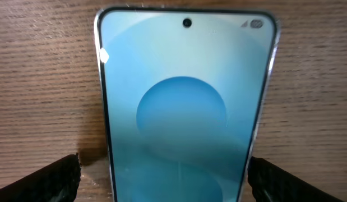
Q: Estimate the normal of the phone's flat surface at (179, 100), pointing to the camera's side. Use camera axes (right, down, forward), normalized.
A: (0.04, 0.32, -0.95)
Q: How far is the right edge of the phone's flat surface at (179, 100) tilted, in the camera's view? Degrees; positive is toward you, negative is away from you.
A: -4
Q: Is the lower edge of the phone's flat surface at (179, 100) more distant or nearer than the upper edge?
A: more distant
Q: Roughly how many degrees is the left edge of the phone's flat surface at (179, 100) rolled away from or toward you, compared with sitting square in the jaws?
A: toward by 1 degree
